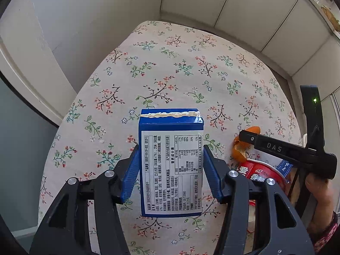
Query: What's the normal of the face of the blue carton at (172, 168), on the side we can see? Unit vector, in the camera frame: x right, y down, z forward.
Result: [0.03, -0.13, -0.99]
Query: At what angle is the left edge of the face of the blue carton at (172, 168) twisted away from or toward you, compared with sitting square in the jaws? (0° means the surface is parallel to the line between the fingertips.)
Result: Toward by 2 degrees
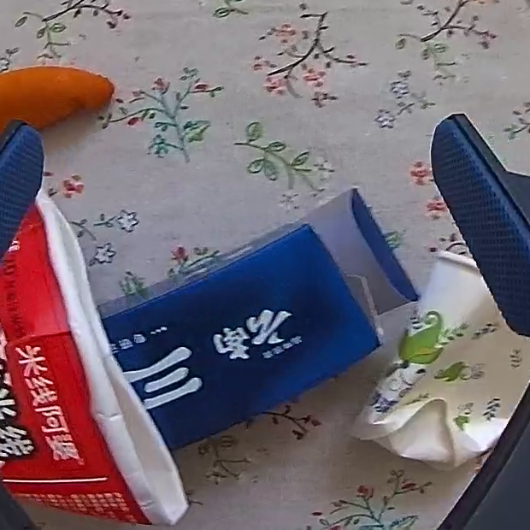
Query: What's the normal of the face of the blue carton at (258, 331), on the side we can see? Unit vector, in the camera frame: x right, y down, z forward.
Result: [0.09, -0.05, -0.99]
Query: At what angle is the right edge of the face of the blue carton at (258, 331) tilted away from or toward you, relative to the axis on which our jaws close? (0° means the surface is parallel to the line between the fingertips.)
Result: Away by 2 degrees
